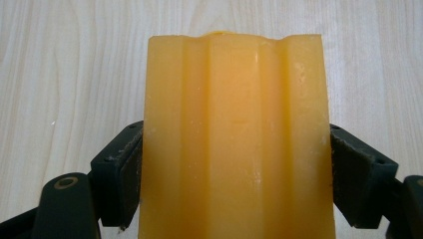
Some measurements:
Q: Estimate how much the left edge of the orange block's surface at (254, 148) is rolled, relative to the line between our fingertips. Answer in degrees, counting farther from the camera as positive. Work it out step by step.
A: Normal (right, down, forward): [0.05, -0.10, -0.99]
Line between the fingertips: [1.00, 0.00, 0.00]
Result: -3
